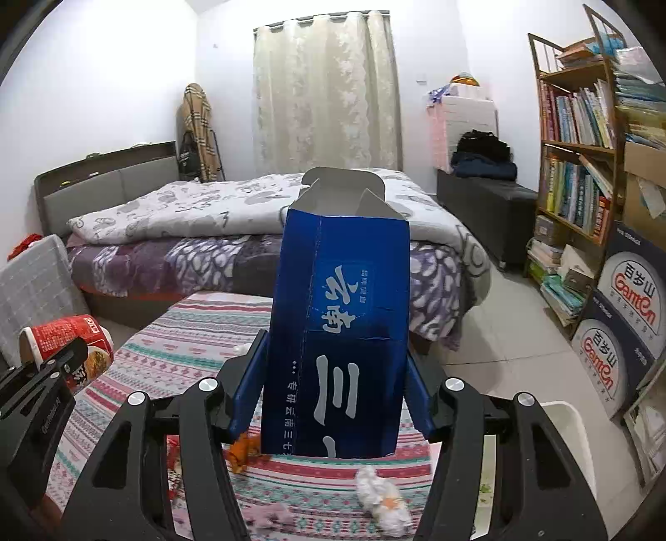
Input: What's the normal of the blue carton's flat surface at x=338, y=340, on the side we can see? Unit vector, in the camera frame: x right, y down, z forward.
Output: (-0.01, -0.26, -0.97)
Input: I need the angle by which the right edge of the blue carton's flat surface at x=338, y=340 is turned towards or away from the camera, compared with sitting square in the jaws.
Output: towards by 1 degree
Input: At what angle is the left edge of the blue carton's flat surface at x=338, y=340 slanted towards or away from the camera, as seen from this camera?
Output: towards by 1 degree
